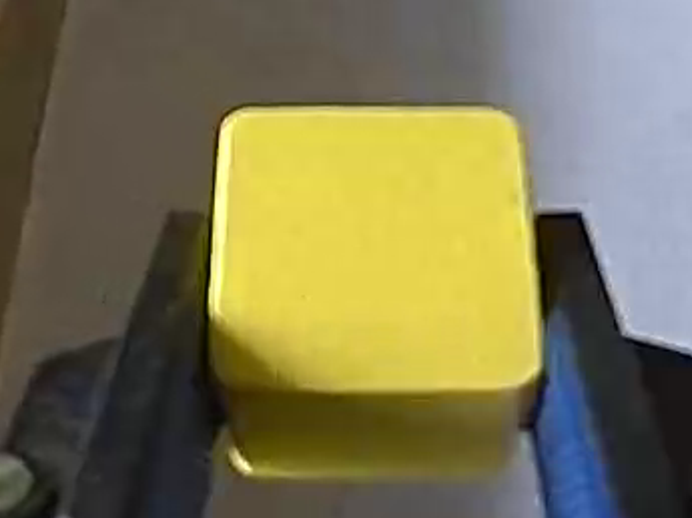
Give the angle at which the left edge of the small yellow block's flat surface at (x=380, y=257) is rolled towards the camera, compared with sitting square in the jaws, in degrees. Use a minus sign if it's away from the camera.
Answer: -3
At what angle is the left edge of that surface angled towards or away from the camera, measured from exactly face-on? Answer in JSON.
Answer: {"direction": "away", "degrees": 1}
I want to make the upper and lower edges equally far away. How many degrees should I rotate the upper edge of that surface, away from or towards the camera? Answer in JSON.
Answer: {"turn": "towards", "degrees": 25}
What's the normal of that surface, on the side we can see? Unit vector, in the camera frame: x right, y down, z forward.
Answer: (-0.05, -0.43, -0.90)
